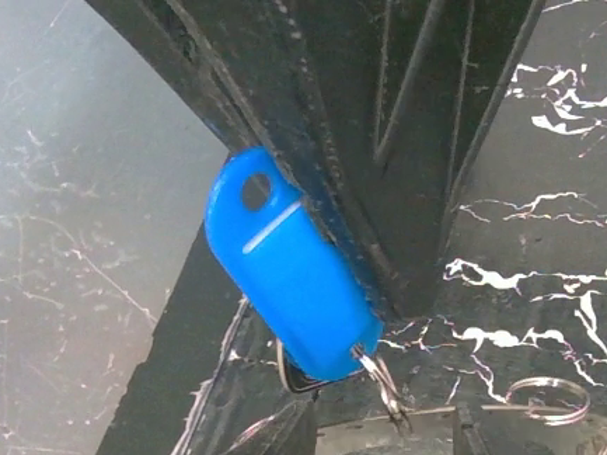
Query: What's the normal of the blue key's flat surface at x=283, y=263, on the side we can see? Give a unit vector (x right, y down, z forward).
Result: x=0.53, y=0.24, z=-0.81
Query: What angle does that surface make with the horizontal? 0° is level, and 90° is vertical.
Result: 72 degrees
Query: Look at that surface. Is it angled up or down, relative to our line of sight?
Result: Down
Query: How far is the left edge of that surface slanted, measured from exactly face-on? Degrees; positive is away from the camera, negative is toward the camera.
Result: -32
